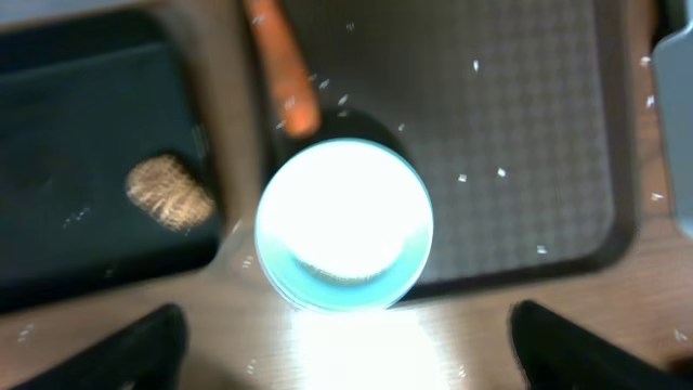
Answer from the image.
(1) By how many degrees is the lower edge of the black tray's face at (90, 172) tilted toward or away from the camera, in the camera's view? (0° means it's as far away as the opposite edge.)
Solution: 1° away from the camera
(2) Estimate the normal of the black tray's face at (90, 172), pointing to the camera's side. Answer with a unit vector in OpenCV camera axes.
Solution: [0.04, 0.07, -1.00]
